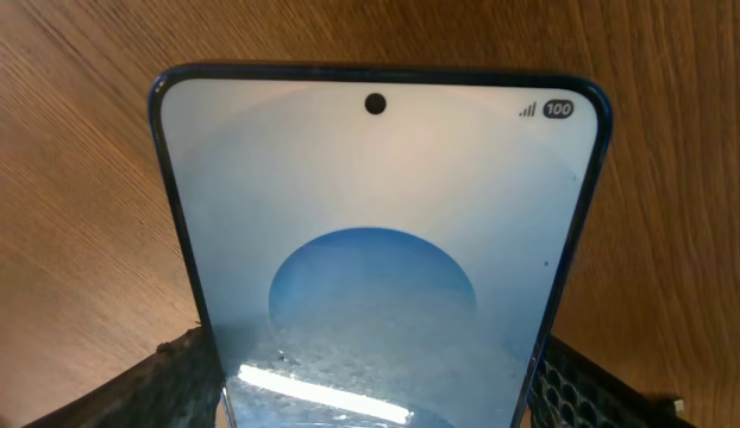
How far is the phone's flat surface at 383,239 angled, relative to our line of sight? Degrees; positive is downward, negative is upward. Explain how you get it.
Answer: Normal (right, down, forward): x=-0.06, y=0.43, z=-0.90
Result: 29
